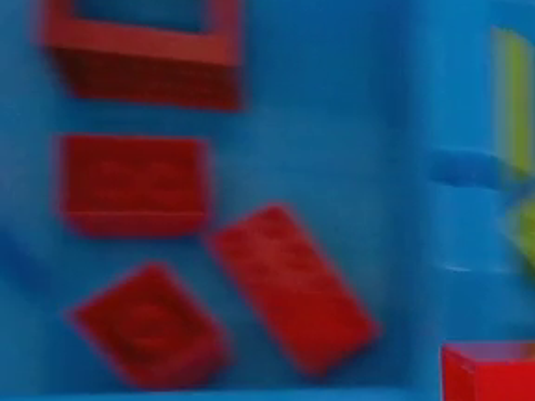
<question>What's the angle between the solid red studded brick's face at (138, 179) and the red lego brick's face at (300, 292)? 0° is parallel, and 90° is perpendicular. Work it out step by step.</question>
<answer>Normal (right, down, forward): [0.01, -0.30, -0.95]
Other normal: [-0.06, -0.43, -0.90]
Result: 9°</answer>
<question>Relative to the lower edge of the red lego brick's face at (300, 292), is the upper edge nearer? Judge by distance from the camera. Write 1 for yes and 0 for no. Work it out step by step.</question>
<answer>Normal (right, down, forward): [-0.06, -0.43, -0.90]
Result: 0</answer>
